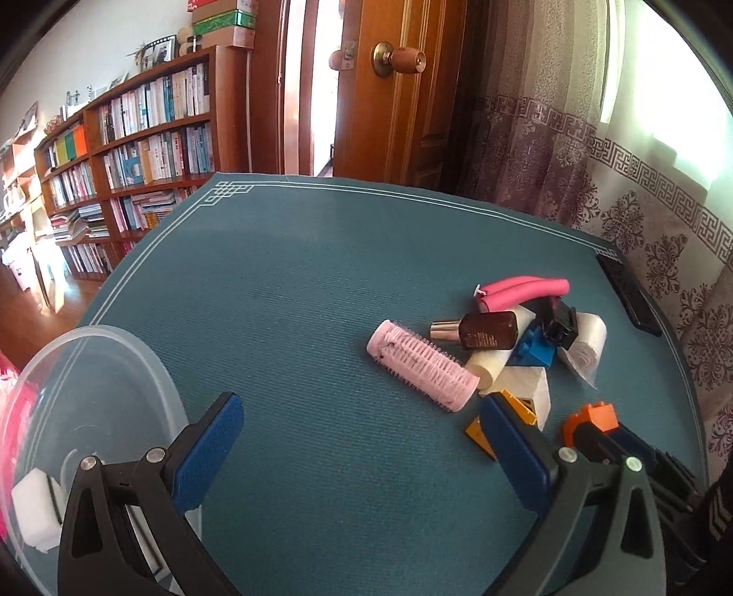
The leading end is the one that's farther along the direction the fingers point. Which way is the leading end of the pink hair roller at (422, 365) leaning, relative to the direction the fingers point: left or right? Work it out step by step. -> Ends: left (374, 331); right (469, 398)
Axis, right to left (right, down, forward): (-0.78, -0.52, 0.35)
Fingers: (-0.03, -0.21, 0.98)
Result: left
